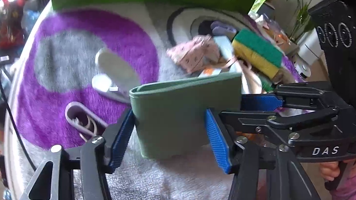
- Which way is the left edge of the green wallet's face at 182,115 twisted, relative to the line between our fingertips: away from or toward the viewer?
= Toward.
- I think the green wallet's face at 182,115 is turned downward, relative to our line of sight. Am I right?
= Yep.
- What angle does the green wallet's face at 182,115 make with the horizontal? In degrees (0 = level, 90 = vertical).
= 43 degrees.
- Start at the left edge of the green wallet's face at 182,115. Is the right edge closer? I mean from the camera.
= Nope.
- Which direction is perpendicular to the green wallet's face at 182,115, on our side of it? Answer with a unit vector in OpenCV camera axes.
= (0.34, 0.28, -0.90)
